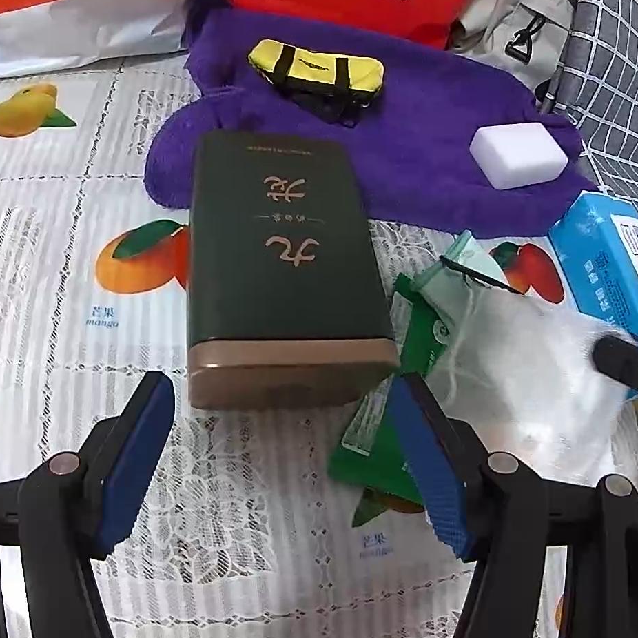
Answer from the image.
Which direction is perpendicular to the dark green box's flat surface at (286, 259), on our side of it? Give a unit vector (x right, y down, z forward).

(0.26, -0.42, -0.87)

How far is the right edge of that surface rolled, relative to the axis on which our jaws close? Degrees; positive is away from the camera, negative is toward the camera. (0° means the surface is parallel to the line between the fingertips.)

10

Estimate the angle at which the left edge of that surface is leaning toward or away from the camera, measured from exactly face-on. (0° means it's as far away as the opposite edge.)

toward the camera by 14 degrees

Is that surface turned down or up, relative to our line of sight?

up

